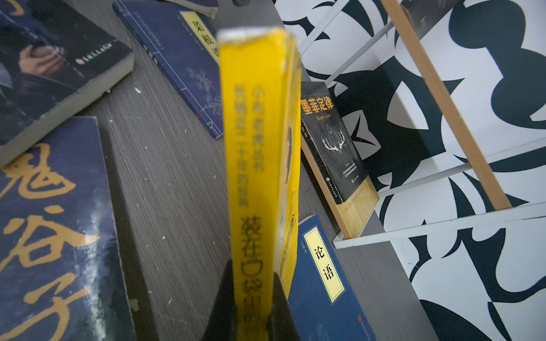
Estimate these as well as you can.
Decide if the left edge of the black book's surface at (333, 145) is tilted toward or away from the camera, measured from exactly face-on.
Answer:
toward
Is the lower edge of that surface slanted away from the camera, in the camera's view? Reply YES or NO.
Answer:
NO
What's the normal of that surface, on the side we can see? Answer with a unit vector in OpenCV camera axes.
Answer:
(0.63, -0.35, -0.69)
